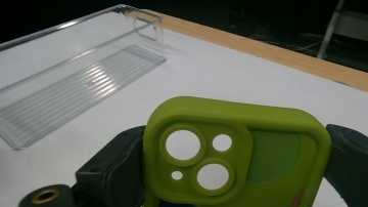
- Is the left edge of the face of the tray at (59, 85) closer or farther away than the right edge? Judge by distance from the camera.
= Farther away.
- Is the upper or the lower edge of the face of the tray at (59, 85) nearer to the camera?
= The lower edge.
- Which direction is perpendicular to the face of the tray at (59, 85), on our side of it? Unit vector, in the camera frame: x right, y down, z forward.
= (-0.07, -0.75, -0.66)
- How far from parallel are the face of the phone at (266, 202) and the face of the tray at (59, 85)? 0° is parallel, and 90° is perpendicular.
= 62 degrees.
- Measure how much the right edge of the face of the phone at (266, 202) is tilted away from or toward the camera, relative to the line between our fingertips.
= Away from the camera by 3 degrees.
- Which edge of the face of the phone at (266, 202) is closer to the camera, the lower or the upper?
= The upper edge.
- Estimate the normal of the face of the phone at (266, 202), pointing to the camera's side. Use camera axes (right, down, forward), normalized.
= (-0.08, 0.22, -0.97)
